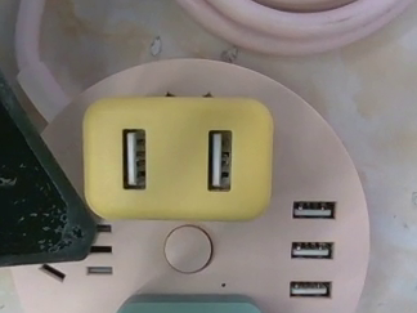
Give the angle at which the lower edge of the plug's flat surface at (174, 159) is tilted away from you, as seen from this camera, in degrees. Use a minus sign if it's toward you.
1
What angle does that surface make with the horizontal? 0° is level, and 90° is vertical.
0 degrees.
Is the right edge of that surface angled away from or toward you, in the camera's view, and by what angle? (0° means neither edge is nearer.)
Toward me by 4 degrees.
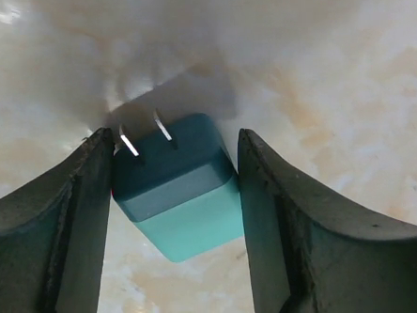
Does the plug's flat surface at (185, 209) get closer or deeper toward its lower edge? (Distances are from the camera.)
Deeper.
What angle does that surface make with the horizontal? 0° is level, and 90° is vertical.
2 degrees.
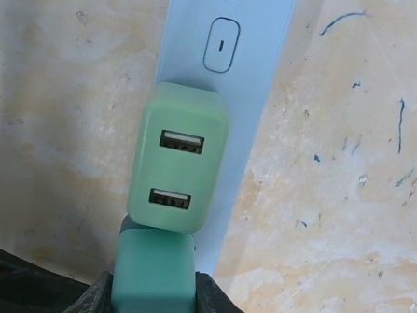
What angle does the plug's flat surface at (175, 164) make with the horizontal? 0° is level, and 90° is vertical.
5 degrees.
